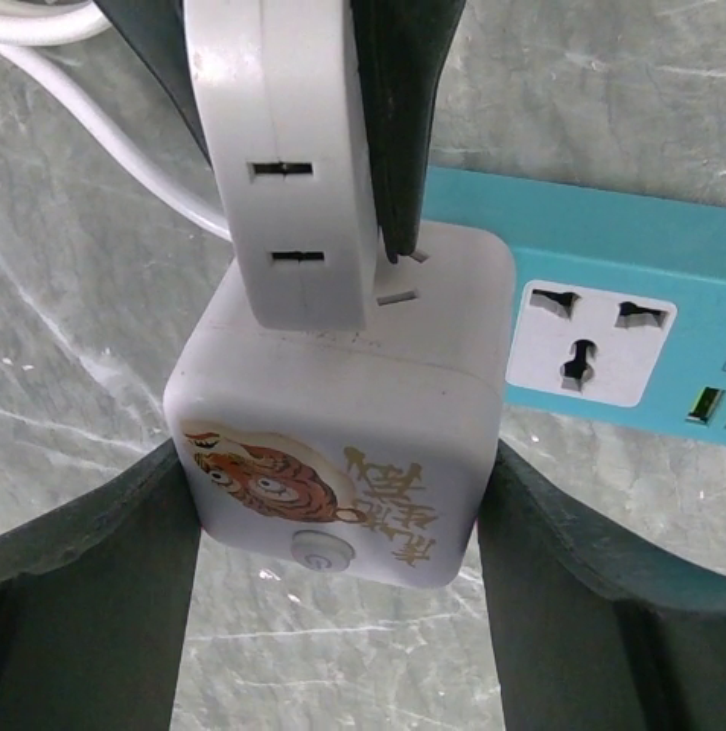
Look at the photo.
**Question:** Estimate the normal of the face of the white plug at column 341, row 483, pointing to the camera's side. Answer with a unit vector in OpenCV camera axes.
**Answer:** x=-0.18, y=0.62, z=-0.77

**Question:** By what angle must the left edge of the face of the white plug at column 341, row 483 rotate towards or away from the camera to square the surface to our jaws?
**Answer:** Turn it 9 degrees towards the camera.

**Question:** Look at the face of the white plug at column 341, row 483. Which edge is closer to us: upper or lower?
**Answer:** The upper edge.

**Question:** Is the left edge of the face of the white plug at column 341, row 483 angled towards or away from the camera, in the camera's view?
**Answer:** Away from the camera.

